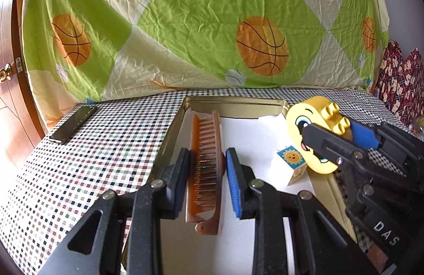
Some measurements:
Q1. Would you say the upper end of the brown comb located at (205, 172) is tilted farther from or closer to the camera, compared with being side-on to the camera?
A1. Farther from the camera

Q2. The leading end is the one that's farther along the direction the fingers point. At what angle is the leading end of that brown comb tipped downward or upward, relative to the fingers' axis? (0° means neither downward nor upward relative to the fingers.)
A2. 39 degrees upward

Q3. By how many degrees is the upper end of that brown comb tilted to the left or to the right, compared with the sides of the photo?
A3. 3 degrees to the right

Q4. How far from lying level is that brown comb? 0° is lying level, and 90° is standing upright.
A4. 24 degrees

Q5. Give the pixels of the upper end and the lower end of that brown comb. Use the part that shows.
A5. (209, 110) and (201, 234)

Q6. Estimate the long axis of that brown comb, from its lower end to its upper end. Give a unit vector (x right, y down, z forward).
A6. x=0.04, y=-0.89, z=0.45

